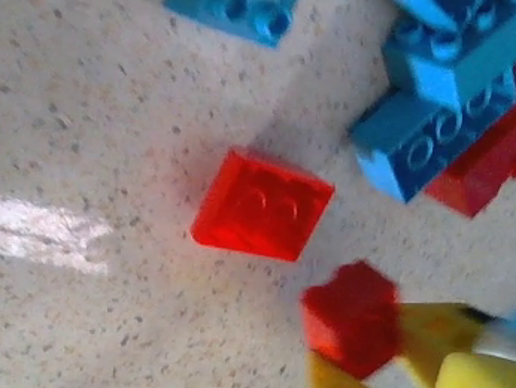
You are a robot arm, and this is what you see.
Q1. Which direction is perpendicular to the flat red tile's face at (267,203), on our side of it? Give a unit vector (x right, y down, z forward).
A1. (0.61, 0.40, -0.68)

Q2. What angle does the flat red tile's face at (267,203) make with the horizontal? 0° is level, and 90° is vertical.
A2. 4°.

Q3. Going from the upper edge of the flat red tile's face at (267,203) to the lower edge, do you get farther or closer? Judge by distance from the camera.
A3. Farther.

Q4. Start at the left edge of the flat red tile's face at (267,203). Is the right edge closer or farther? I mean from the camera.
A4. Farther.

